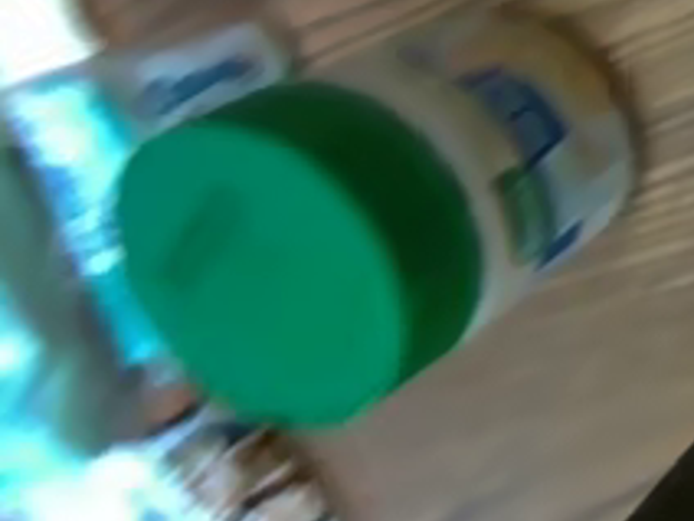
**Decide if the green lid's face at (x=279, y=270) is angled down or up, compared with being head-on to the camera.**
down

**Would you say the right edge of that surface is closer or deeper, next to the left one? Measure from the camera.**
closer

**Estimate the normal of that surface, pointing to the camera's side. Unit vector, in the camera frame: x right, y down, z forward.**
x=-0.65, y=0.40, z=-0.65

